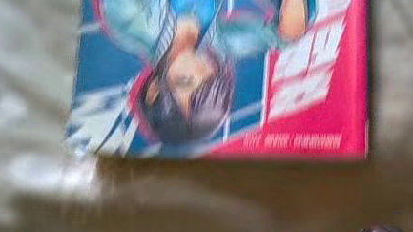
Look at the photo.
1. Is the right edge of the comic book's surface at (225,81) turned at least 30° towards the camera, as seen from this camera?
No.
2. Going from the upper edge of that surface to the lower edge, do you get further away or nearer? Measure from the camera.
Nearer.
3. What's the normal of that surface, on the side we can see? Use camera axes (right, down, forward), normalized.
[-0.30, -0.35, -0.89]
